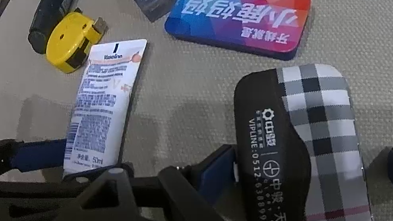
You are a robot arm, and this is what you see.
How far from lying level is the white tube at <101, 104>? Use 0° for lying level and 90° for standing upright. 2°.
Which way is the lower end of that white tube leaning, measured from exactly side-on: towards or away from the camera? Towards.
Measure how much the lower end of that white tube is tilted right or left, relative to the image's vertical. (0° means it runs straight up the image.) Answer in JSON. {"direction": "left", "degrees": 16}
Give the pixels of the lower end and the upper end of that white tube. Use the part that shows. <84, 180> and <127, 31>
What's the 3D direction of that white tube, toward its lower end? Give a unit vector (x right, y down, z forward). (-0.17, 0.91, -0.37)
